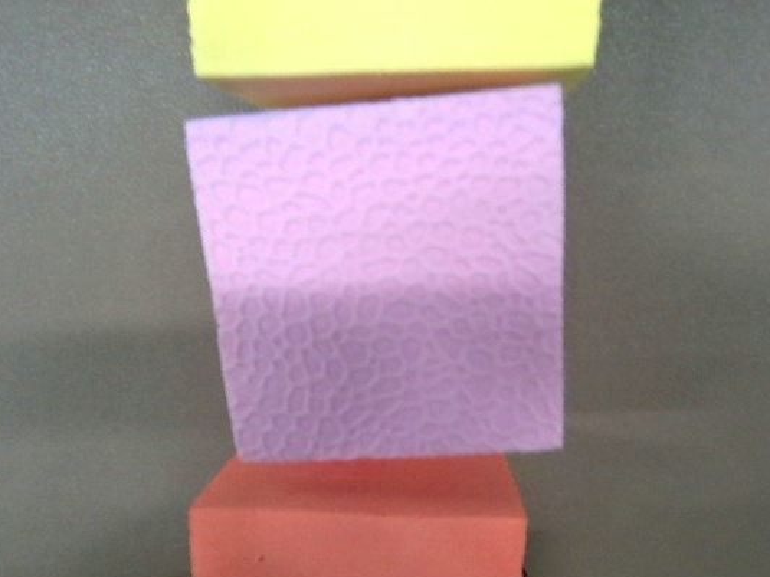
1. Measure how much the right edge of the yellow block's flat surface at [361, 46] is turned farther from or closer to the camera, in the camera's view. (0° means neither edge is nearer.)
8 degrees closer to the camera
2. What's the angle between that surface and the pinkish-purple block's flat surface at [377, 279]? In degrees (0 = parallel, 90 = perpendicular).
3 degrees
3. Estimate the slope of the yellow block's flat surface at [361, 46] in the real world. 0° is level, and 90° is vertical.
3 degrees
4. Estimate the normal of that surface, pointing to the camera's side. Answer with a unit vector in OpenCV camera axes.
(-0.10, 0.20, -0.97)
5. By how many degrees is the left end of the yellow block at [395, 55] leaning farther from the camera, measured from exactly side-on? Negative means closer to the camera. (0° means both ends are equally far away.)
6
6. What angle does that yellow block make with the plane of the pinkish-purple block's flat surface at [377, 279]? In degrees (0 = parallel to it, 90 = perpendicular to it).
1 degree
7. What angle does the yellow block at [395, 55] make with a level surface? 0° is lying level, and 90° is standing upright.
0 degrees
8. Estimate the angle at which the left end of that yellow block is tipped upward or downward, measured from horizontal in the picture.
1 degree downward
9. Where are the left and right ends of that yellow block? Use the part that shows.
[193, 59] and [596, 53]
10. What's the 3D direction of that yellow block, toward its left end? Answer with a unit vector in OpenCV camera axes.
(-0.99, -0.01, 0.11)
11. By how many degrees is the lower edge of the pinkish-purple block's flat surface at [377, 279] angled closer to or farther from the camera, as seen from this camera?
8 degrees farther from the camera
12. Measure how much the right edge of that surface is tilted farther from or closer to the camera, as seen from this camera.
6 degrees closer to the camera
